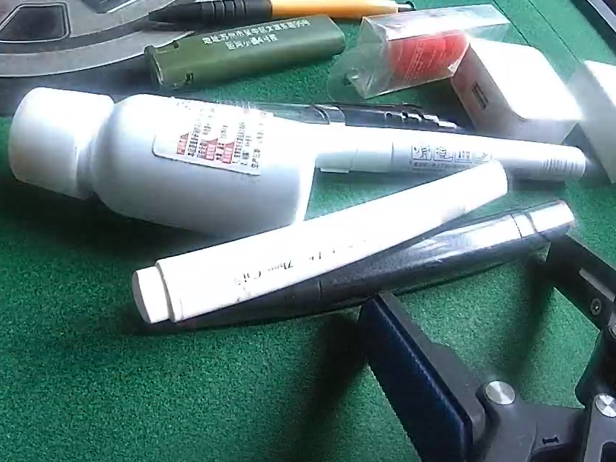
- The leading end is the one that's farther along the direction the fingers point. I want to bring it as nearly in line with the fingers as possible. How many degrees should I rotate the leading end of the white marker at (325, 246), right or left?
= Turn it 70° left.
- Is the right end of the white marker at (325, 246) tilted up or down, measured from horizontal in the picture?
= Up.
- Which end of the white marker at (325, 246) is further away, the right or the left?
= The right end.
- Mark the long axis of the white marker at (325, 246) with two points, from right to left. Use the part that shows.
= (507, 175) and (135, 301)
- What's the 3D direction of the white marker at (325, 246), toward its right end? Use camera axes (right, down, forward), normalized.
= x=0.80, y=-0.23, z=0.55
